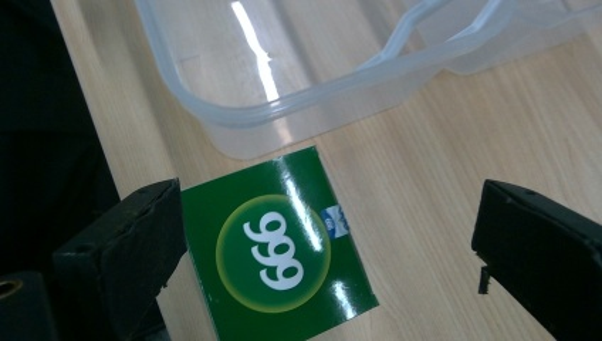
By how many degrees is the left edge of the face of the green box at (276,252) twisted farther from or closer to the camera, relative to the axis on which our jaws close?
closer by 5°

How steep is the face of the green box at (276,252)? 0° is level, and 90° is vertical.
1°

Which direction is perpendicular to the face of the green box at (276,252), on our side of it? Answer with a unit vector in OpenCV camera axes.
x=0.10, y=-0.21, z=-0.97

